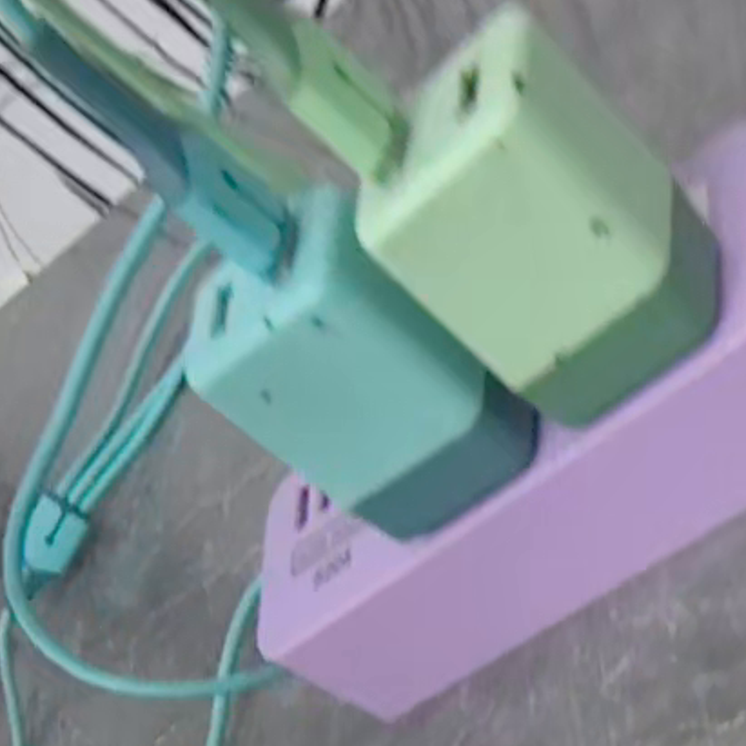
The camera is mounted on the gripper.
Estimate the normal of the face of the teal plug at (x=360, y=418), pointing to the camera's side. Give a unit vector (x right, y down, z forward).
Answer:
[-0.16, 0.67, -0.73]
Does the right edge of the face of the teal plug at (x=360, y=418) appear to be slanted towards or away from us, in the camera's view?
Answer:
towards us
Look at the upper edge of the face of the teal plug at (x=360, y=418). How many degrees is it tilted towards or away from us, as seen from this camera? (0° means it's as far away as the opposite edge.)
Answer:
44 degrees towards us
